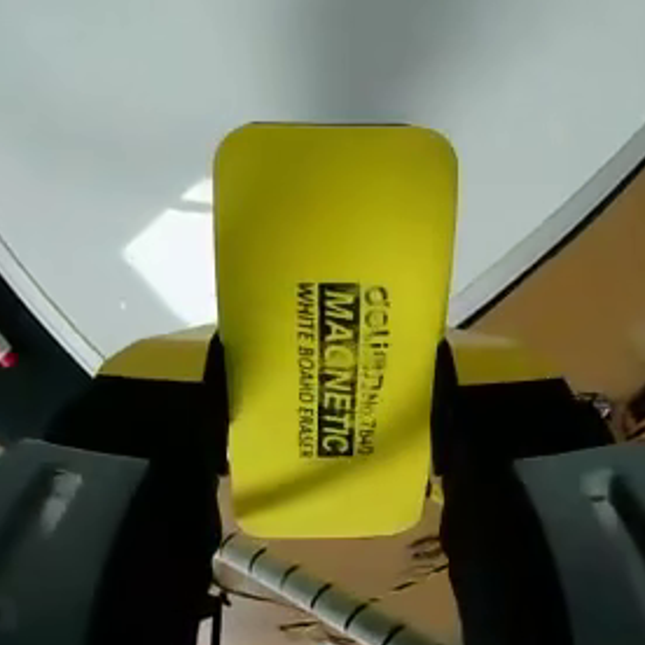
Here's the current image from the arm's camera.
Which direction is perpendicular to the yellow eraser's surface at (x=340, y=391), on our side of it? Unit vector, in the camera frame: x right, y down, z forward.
[0.09, 0.37, -0.92]

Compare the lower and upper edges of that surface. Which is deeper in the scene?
Lower.

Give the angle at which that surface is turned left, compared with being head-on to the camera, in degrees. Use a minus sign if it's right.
-8

